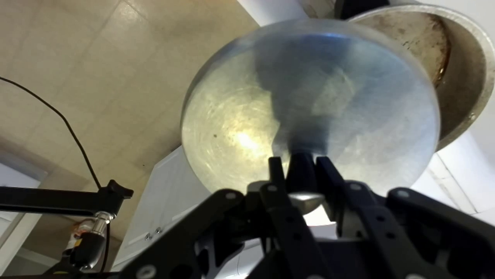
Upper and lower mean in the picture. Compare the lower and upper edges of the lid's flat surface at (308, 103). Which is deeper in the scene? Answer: lower
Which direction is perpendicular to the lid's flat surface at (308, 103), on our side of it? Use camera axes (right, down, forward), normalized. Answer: x=-0.11, y=0.58, z=-0.81
